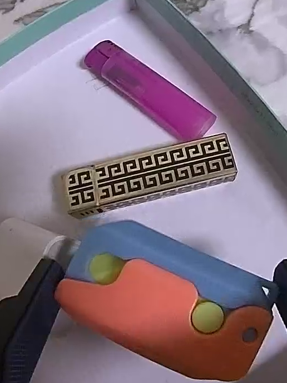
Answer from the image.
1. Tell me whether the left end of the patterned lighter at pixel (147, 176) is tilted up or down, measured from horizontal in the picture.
Down
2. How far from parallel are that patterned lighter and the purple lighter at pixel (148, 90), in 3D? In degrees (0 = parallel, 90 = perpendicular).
57°
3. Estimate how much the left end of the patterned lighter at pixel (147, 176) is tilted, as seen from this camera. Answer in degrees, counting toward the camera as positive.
-2
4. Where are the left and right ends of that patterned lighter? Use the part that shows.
(62, 200) and (233, 153)
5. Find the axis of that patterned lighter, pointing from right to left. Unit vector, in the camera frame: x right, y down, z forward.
(-0.96, 0.26, 0.06)
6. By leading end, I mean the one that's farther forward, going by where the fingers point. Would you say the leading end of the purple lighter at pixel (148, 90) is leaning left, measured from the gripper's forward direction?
Yes
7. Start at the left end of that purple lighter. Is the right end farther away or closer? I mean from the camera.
Closer
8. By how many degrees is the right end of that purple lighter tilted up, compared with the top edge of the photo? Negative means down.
-37
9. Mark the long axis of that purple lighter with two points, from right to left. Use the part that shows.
(205, 135) and (90, 48)
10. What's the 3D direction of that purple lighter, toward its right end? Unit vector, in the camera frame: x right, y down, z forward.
(0.73, 0.65, -0.22)
